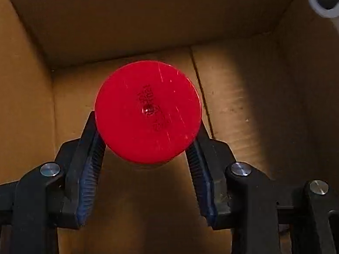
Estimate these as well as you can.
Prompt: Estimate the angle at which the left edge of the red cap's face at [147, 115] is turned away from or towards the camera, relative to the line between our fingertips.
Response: 3° towards

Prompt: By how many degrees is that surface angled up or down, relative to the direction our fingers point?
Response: 40° up

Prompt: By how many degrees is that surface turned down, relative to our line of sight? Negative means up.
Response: -11

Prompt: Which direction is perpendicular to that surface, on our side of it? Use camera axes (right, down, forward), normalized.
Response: x=0.16, y=-0.15, z=-0.98

